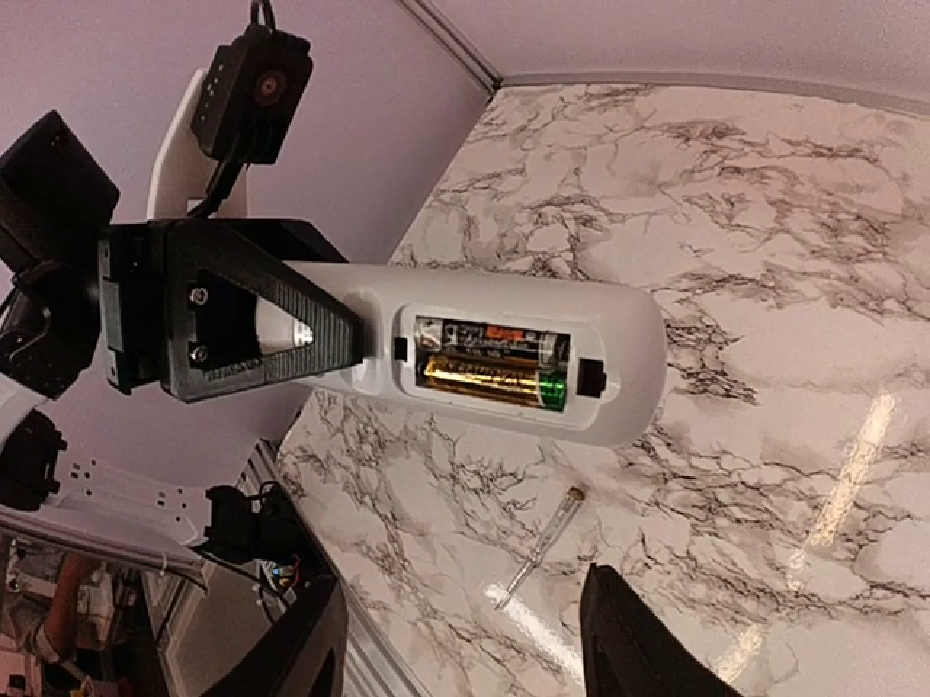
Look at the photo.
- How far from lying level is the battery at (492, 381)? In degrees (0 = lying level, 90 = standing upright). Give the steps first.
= Ends: left (418, 367); right (566, 394)
Axis, right to left (right, down, forward): (-0.91, -0.15, 0.38)
Up: (-0.62, -0.38, -0.69)
Result: 21 degrees
